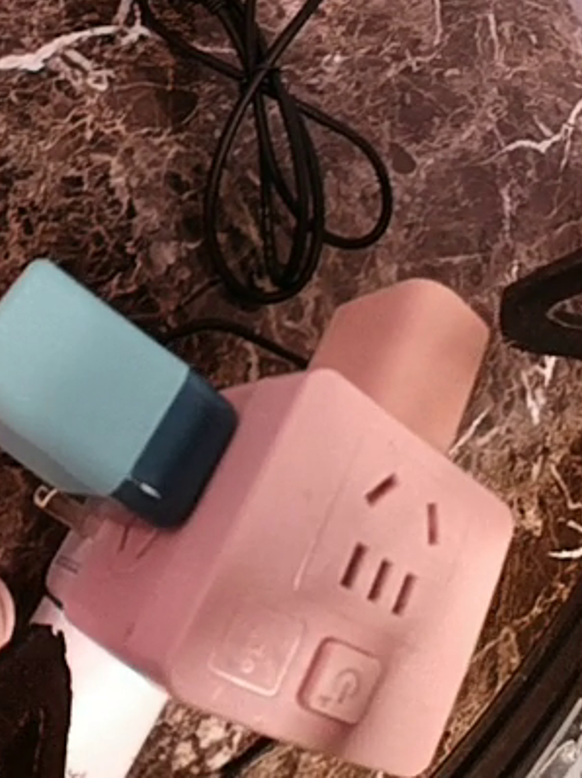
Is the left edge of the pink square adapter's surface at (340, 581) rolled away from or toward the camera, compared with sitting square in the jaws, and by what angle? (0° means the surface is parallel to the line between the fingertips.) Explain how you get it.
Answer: Normal (right, down, forward): (0.54, -0.12, -0.84)
Line between the fingertips: (1.00, -0.02, -0.06)
Result: 36° toward the camera
